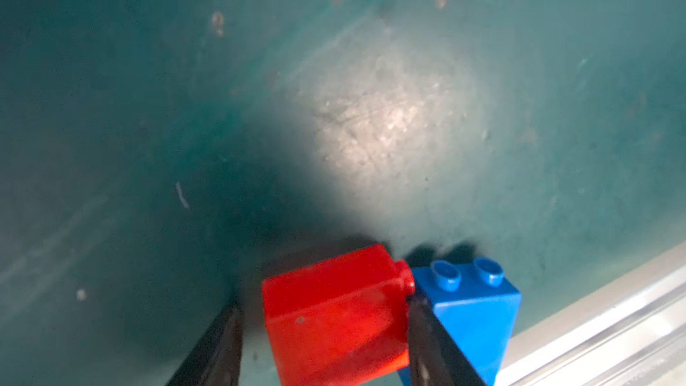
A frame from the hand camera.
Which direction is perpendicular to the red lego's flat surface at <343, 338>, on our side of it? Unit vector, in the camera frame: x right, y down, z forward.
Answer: (0.26, 0.42, -0.87)
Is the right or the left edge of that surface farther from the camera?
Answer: right
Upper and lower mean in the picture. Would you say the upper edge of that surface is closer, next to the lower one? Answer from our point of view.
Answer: yes
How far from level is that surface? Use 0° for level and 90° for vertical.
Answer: 5 deg
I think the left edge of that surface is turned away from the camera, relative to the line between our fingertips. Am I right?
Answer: no
